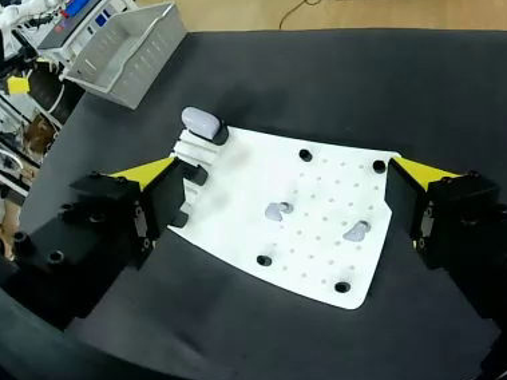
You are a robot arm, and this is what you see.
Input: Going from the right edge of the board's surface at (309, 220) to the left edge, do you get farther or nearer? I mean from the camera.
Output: Farther.
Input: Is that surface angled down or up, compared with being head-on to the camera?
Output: Up.
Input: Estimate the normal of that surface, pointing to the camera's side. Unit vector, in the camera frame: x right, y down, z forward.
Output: [-0.47, -0.30, -0.83]
